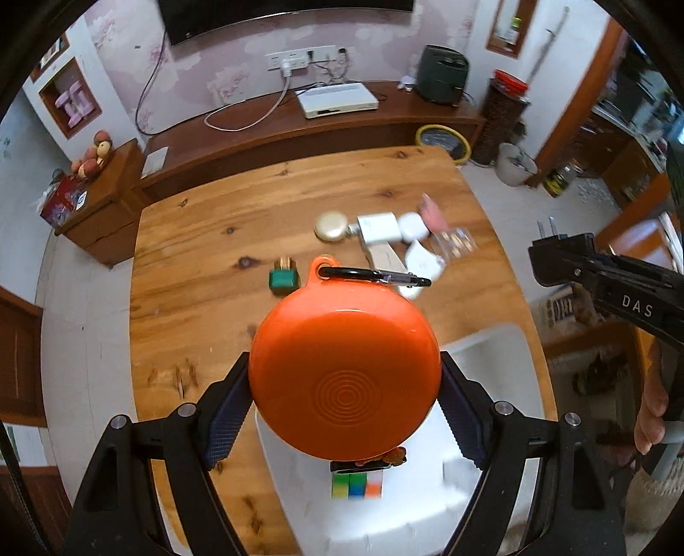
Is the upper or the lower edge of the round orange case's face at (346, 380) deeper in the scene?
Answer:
Lower
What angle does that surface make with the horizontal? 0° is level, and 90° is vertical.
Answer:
27 degrees
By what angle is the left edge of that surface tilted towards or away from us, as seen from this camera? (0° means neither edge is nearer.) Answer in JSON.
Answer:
{"direction": "towards", "degrees": 2}
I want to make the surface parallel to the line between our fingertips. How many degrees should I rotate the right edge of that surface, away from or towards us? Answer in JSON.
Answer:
{"turn": "towards", "degrees": 1}
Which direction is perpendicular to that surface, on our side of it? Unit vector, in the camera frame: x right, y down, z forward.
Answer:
(0.02, 0.07, -1.00)
